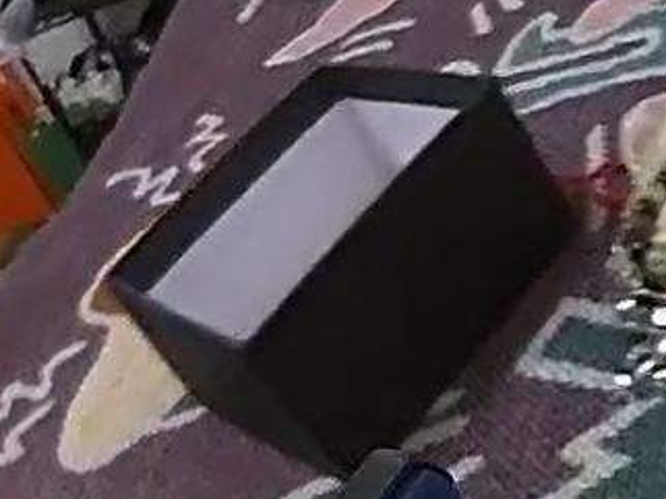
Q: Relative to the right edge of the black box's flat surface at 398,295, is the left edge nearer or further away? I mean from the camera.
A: Nearer.
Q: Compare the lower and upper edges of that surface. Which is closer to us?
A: The upper edge.
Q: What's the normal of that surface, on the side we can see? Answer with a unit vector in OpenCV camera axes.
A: [0.54, 0.15, -0.83]
